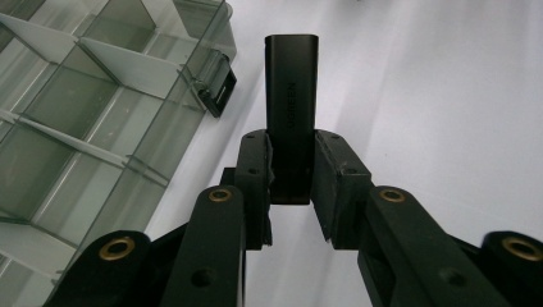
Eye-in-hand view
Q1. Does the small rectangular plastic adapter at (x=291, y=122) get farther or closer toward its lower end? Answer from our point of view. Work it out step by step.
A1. Ends: lower (x=292, y=204); upper (x=290, y=34)
Axis, upper to lower (right, down, forward): [0.03, 0.97, 0.25]
Result: Farther.

